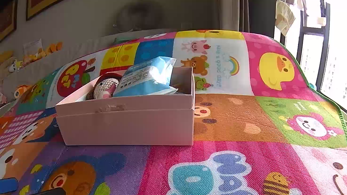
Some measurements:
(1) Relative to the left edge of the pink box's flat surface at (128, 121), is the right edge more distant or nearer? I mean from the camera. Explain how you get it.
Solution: Normal (right, down, forward): x=-0.09, y=0.31, z=-0.95
Result: Nearer
